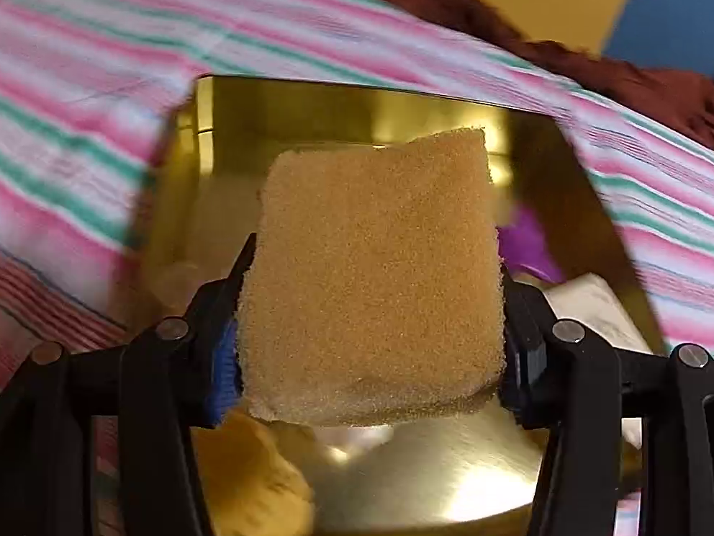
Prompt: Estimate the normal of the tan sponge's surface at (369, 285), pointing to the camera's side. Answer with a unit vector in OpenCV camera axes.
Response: x=-0.01, y=-0.37, z=-0.93

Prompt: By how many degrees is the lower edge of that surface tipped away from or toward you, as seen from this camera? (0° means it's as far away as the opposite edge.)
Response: Toward by 20 degrees

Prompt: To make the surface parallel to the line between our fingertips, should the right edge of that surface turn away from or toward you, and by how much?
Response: 0 degrees

